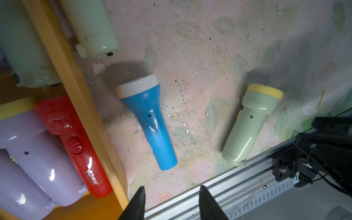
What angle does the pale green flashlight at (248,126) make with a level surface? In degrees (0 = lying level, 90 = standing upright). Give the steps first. Ends: lower (230,163); upper (267,86)
Axis, upper to lower (right, down, forward): [-0.27, 0.92, 0.26]
Up: [0.26, 0.22, -0.94]
Result: 7°
